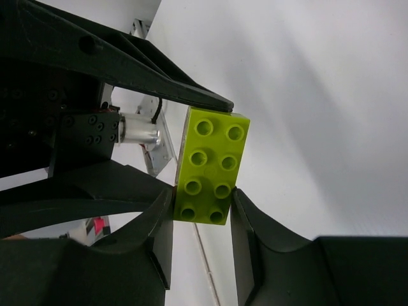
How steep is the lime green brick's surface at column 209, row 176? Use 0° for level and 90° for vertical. 61 degrees
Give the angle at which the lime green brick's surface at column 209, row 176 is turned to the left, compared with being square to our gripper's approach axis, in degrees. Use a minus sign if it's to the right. -8
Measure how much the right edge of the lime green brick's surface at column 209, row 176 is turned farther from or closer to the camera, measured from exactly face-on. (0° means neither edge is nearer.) farther from the camera by 7 degrees
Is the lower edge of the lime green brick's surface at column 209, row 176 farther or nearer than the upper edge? farther
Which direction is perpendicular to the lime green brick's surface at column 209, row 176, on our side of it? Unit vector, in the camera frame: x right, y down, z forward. [0.10, 0.21, -0.97]
